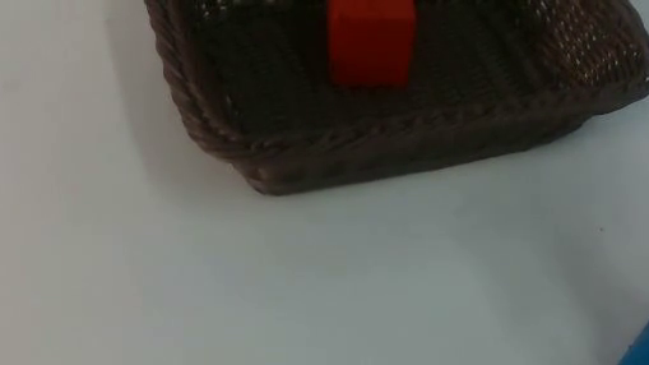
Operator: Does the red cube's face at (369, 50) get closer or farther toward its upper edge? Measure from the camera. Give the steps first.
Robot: Normal (right, down, forward): (0.03, 0.76, -0.65)
Result: Closer.
